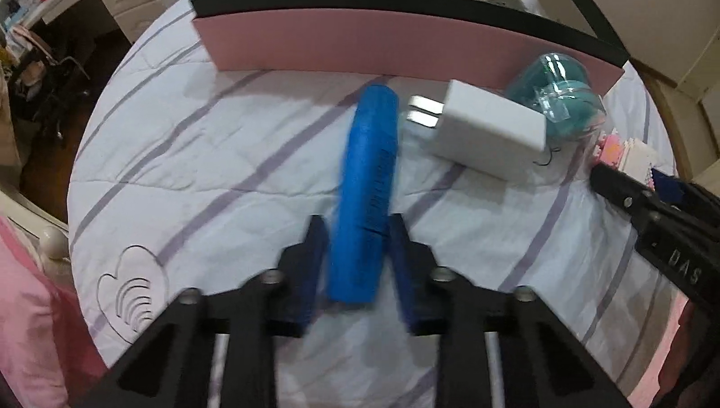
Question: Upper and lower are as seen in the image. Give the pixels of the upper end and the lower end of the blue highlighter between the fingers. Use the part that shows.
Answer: 379,85 and 347,303

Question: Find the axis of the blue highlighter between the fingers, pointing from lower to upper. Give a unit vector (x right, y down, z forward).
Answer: x=0.14, y=-0.97, z=0.18

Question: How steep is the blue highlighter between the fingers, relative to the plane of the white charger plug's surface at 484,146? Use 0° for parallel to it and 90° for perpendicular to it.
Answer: 71°

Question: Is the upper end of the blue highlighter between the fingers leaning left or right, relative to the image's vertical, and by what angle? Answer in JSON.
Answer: {"direction": "right", "degrees": 8}

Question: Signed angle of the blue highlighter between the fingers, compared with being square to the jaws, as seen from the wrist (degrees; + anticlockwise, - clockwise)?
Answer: -11

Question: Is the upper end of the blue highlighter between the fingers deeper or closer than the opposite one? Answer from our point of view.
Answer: deeper

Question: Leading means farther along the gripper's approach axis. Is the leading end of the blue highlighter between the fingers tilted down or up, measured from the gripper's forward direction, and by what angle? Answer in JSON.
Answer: {"direction": "up", "degrees": 54}

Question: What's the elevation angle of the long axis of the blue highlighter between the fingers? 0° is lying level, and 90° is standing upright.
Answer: 6°

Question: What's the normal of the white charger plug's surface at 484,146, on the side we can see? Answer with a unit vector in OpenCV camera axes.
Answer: x=-0.38, y=0.84, z=-0.39

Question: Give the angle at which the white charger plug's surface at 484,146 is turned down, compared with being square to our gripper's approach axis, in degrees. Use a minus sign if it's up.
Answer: 40

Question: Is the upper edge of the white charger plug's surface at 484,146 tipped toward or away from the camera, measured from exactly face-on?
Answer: toward

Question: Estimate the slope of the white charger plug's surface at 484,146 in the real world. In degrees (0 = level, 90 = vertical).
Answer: 83°

